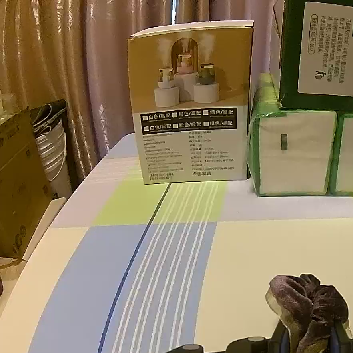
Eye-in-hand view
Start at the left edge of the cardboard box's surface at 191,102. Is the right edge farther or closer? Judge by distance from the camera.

Closer.

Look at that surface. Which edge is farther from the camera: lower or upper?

The lower edge.

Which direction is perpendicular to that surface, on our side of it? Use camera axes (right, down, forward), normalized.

x=-0.22, y=0.46, z=-0.86

